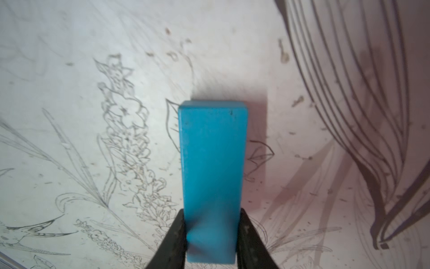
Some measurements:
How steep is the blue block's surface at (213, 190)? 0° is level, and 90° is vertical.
12 degrees
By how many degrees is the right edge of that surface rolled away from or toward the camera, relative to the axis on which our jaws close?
1 degree toward the camera
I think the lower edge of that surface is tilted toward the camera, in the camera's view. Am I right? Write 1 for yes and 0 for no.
0
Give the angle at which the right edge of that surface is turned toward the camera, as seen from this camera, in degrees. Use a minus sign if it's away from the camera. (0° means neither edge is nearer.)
1
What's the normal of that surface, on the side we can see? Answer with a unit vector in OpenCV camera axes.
(0.00, 0.32, -0.95)
